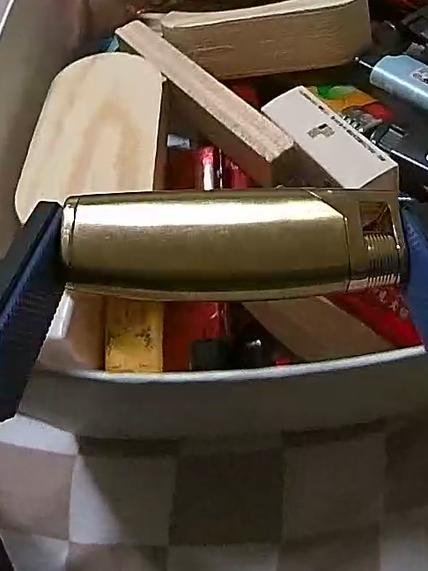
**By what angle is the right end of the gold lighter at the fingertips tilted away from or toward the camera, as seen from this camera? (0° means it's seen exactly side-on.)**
Toward by 1°.

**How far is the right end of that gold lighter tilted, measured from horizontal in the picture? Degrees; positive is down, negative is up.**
-1

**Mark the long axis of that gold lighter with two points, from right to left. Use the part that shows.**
(403, 237) and (60, 245)

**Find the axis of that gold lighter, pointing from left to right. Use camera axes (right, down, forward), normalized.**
(1.00, -0.02, -0.05)

